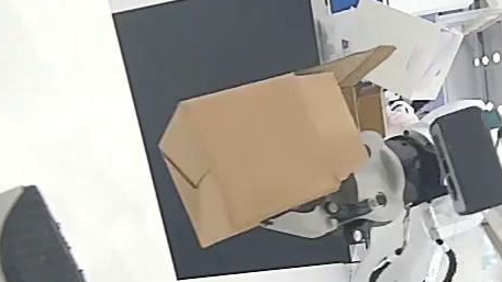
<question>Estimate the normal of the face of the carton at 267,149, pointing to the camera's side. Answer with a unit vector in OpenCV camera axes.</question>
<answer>(0.33, -0.31, -0.89)</answer>
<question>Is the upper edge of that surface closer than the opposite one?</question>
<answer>Nope</answer>
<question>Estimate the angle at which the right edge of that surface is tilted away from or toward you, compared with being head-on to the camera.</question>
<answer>22 deg away from me</answer>
